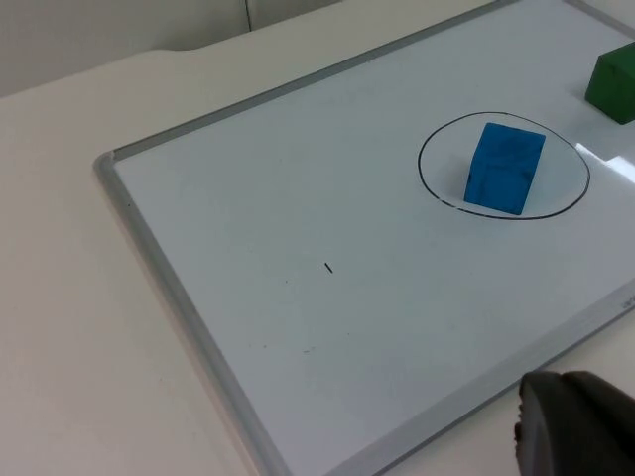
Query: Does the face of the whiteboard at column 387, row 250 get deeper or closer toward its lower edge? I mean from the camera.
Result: closer
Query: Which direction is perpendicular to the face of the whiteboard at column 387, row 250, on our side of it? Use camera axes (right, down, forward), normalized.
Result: [-0.05, -0.66, -0.75]
